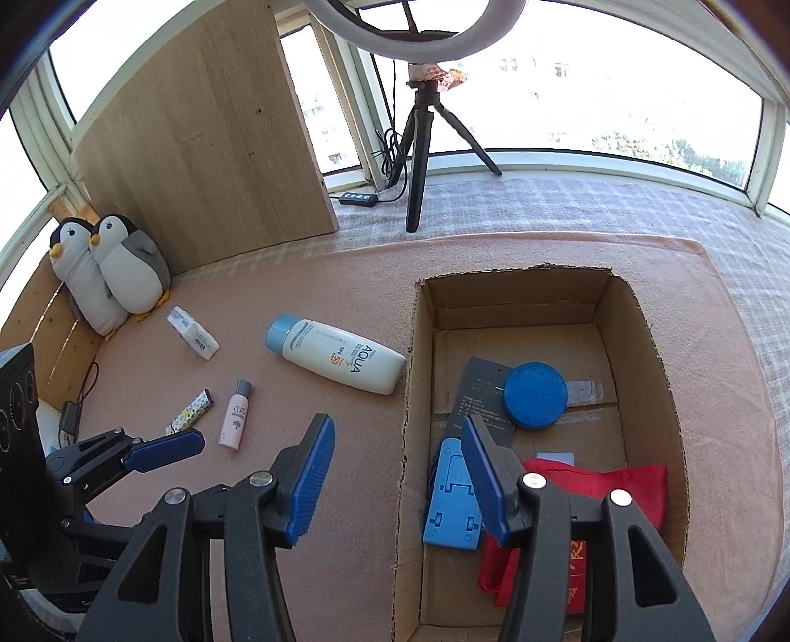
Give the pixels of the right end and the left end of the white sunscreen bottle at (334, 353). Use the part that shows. (400, 379) and (268, 326)
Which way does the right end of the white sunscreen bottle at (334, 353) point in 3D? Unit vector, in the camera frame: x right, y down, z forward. x=0.88, y=0.27, z=-0.39
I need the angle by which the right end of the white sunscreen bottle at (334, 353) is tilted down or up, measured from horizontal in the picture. down by 22 degrees
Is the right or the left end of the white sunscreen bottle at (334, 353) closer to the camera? the right end
